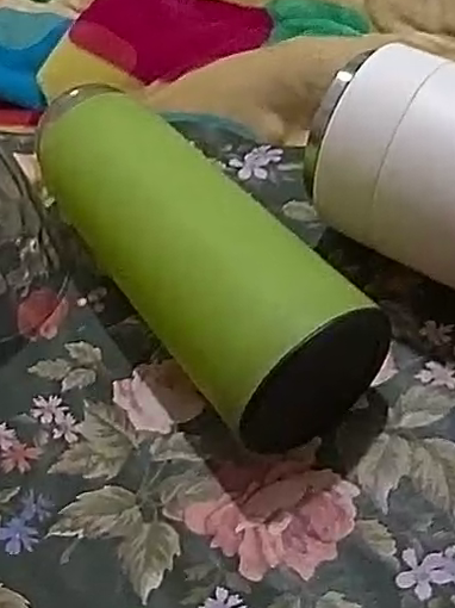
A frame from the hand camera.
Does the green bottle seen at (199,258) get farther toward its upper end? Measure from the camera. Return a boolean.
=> True
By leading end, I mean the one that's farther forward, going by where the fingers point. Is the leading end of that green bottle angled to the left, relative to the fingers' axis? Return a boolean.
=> True
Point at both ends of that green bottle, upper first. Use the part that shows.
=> (61,95) and (341,417)
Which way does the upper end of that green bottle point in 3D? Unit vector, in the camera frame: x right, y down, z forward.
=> (-0.55, -0.64, 0.53)
